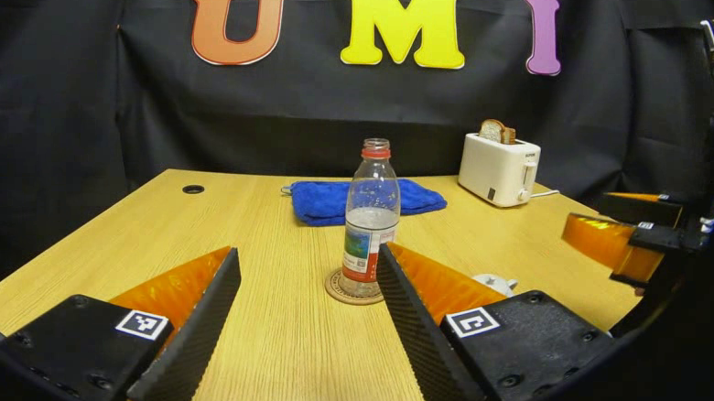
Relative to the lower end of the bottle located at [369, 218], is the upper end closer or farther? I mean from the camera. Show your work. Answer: Ends: upper [381, 138]; lower [351, 296]
Axis, lower to upper (right, down, forward): [0.13, -0.95, -0.30]
Result: closer
